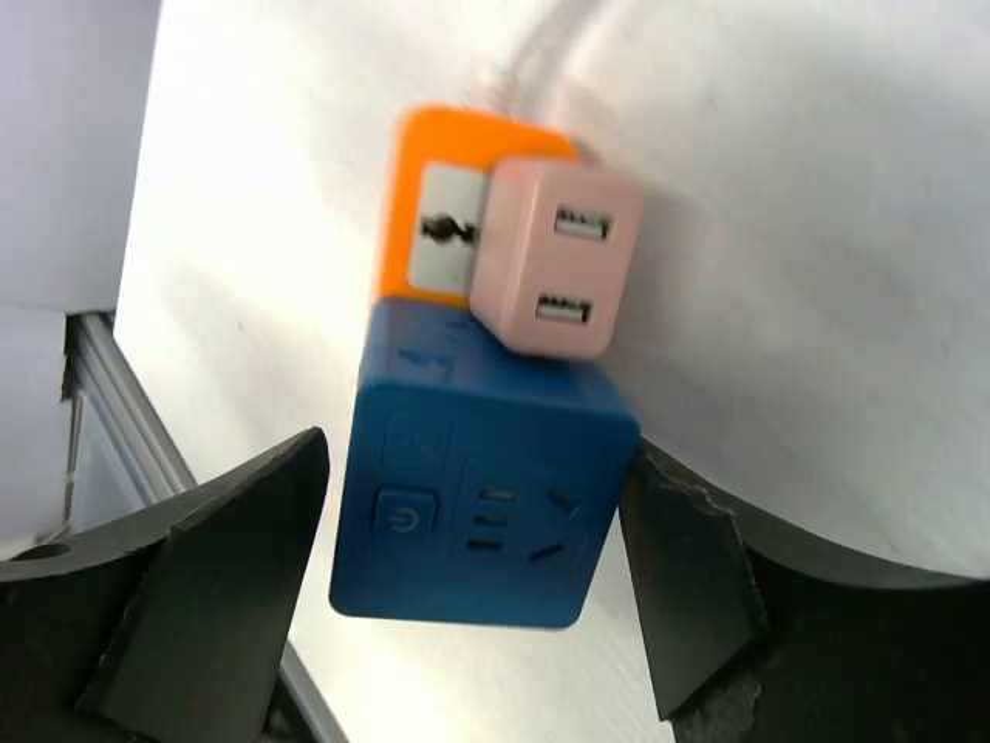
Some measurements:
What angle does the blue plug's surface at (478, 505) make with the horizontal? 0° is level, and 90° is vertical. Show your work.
Normal (right, down, forward): (0.14, 0.33, -0.93)
Up: (-0.64, 0.14, -0.75)
Result: 49°
